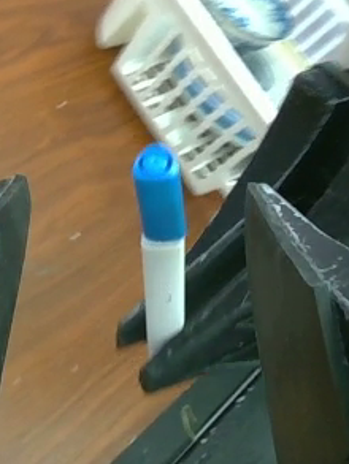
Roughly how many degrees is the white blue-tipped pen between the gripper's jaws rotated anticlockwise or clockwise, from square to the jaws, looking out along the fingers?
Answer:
anticlockwise by 1°
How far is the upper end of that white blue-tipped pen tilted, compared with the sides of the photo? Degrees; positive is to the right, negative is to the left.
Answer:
-2
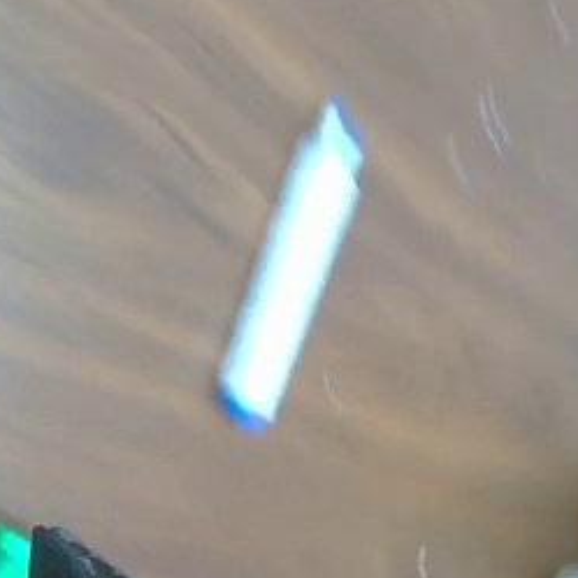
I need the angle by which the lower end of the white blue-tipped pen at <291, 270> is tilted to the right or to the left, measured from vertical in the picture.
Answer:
left by 20°
